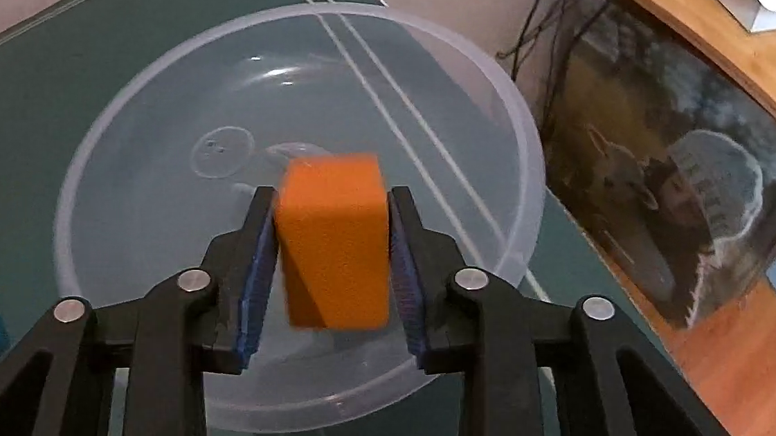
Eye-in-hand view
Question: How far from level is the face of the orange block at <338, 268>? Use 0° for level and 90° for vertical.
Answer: 61°

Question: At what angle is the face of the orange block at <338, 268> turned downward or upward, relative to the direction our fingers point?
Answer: up by 1°

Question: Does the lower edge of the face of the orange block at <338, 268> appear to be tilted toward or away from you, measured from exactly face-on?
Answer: away

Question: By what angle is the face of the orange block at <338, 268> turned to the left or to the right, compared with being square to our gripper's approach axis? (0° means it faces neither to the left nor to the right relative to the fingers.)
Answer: 0°

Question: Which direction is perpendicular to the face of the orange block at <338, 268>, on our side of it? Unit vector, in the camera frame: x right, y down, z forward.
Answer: [0.10, 0.52, -0.85]

